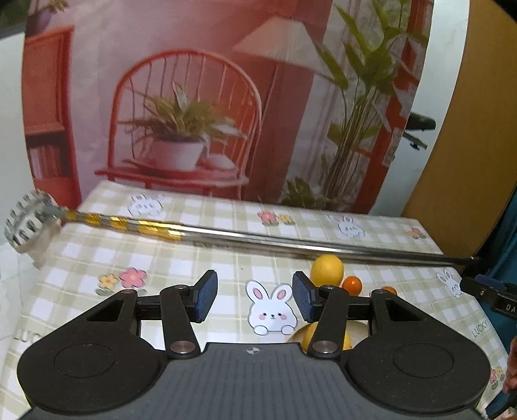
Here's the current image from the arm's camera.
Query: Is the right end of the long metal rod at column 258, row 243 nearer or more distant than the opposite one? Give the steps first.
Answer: Ends: right column 473, row 262; left column 43, row 209
Axis, left to right (right, down, forward): (0.98, 0.14, 0.14)
Result: More distant
